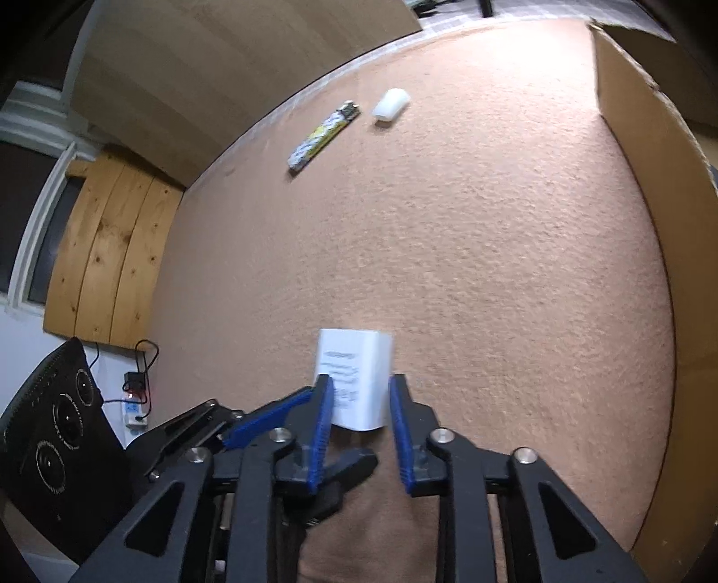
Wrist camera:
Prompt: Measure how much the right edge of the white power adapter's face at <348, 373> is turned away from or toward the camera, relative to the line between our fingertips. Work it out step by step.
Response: Normal (right, down, forward): (-0.53, -0.31, -0.79)
Line between the fingertips: (1.00, 0.00, 0.00)
Result: 32 deg toward

